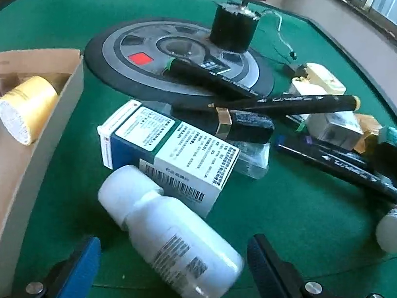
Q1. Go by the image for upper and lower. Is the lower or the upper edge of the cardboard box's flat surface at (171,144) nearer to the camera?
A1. the lower edge

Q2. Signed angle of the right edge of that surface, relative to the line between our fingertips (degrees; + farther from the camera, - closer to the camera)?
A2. 7

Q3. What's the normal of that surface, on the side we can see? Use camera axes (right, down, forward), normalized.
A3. [0.22, -0.62, -0.75]

